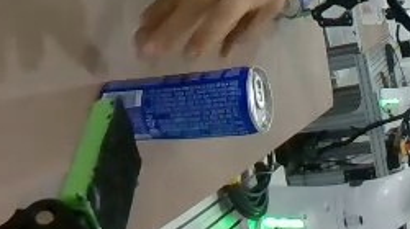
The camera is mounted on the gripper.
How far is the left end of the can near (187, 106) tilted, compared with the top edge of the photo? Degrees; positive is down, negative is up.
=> 3
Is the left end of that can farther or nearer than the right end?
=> Farther
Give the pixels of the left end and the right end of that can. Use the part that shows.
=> (101, 109) and (272, 100)
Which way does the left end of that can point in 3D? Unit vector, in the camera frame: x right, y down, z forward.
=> x=-0.91, y=0.05, z=0.41
